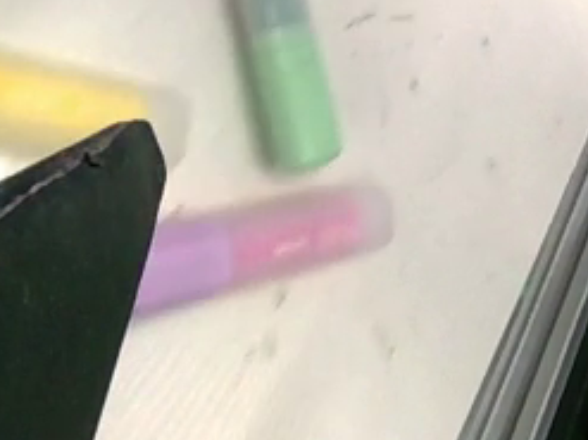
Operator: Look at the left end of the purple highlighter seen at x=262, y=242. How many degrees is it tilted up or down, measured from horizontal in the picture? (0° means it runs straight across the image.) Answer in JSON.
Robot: {"direction": "down", "degrees": 15}
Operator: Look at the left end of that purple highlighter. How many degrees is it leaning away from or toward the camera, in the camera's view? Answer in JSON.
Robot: {"direction": "toward", "degrees": 43}
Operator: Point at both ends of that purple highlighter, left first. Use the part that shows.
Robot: x=126, y=278 and x=389, y=208
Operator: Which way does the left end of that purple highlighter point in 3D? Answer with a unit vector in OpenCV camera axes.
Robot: (-0.70, 0.17, -0.70)
